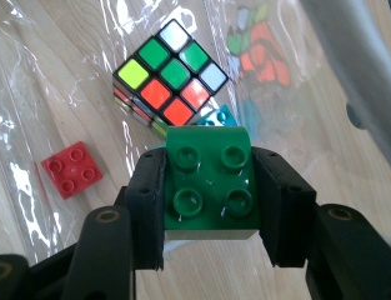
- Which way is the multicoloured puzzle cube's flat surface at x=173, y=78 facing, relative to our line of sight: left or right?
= Right
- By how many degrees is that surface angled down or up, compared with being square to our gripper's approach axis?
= 19 degrees up
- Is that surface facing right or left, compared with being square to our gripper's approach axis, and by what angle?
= 17 degrees right
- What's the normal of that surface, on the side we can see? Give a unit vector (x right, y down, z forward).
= x=0.31, y=-0.02, z=-0.95
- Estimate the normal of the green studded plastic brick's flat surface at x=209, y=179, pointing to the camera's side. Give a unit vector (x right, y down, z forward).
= x=0.03, y=-0.39, z=-0.92
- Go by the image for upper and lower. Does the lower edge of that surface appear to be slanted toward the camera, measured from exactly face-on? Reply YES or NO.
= YES
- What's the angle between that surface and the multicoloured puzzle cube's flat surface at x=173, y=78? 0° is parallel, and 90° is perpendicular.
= 27 degrees
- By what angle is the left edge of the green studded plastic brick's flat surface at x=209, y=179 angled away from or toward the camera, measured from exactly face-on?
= 5 degrees toward
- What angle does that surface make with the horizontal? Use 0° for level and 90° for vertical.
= 28 degrees
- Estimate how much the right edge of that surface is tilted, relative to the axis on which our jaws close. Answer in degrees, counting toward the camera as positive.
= 0
